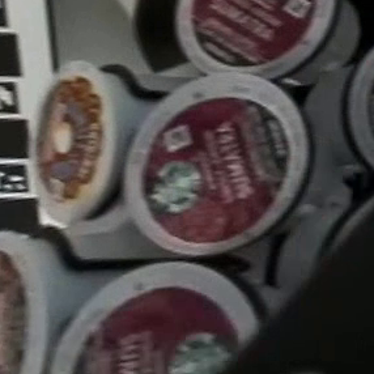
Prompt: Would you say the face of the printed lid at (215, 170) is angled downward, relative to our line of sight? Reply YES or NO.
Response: NO

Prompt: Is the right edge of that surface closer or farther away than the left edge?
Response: closer

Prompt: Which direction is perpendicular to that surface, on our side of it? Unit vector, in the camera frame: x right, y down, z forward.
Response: [-0.32, -0.13, -0.94]

